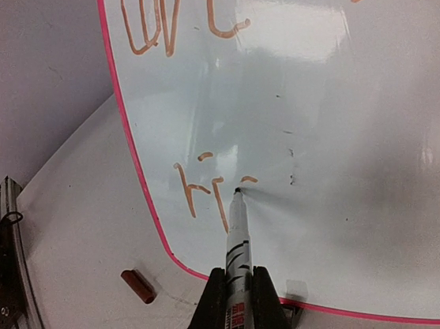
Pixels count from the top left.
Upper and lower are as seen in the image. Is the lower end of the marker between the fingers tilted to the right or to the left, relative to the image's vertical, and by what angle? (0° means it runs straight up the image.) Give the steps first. Ends: lower <239, 328>; upper <237, 188>
Result: Right by 1 degree.
